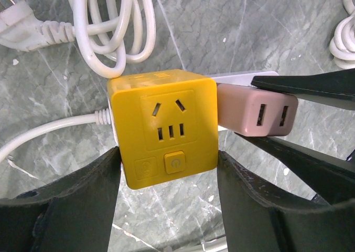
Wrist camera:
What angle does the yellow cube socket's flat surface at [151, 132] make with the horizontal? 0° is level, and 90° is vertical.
2°

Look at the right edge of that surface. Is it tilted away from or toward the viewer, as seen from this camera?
Away from the viewer

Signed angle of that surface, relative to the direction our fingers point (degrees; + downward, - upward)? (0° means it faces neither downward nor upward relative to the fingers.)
-34

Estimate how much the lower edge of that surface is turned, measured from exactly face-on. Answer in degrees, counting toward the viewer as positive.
-18

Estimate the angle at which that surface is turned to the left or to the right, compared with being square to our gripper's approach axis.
22° to the right

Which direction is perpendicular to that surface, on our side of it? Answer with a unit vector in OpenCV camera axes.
x=0.31, y=0.27, z=-0.91

